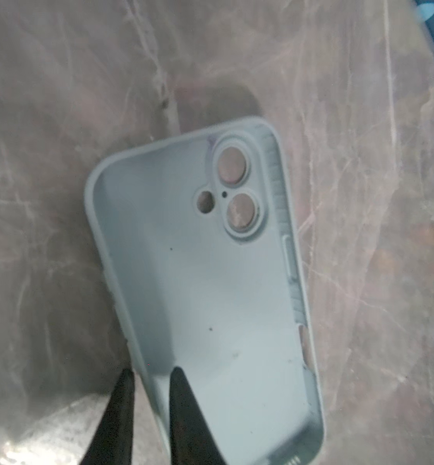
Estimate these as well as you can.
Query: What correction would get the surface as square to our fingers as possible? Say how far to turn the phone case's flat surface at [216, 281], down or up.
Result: turn it 20 degrees down
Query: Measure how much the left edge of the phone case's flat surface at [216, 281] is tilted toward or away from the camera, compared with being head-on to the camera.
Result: 35 degrees toward
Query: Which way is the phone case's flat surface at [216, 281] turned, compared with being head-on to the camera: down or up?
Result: down
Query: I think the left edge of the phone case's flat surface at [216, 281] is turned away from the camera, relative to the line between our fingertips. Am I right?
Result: no
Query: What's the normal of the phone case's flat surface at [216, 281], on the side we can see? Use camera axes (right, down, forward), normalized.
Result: (0.56, 0.10, -0.83)
